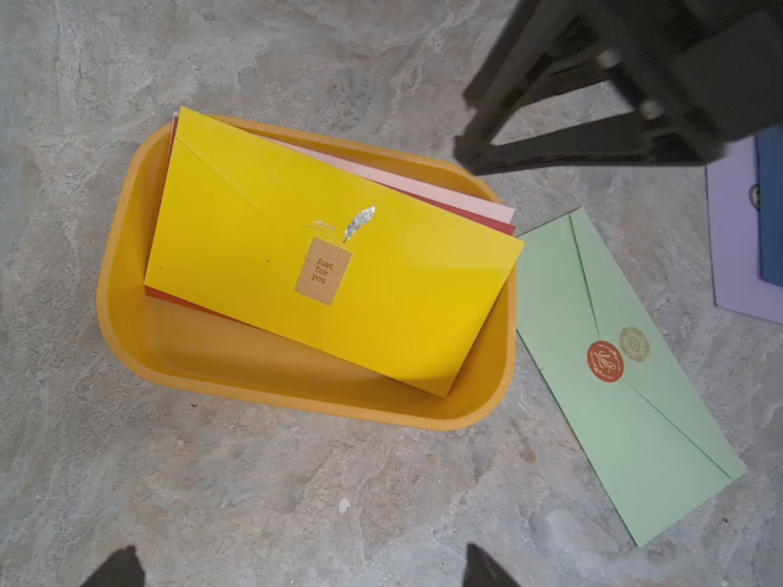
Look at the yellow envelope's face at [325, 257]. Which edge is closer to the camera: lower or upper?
The upper edge
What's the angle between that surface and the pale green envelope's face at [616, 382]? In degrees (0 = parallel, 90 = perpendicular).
40°
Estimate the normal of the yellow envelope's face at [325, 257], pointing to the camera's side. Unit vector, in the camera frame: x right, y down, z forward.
x=0.10, y=0.35, z=-0.93
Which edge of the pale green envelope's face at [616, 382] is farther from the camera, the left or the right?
The right edge
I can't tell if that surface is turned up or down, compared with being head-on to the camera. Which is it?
Up
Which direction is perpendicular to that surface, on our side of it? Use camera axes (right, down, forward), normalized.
x=0.30, y=-0.30, z=-0.91
